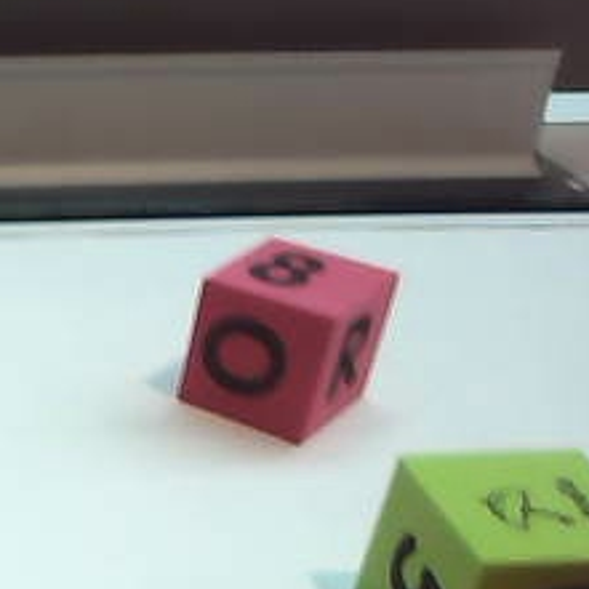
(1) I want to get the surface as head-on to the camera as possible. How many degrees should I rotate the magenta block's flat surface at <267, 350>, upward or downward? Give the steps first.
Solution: Normal (right, down, forward): (-0.41, 0.28, -0.87)
Result: Turn it 20° up.
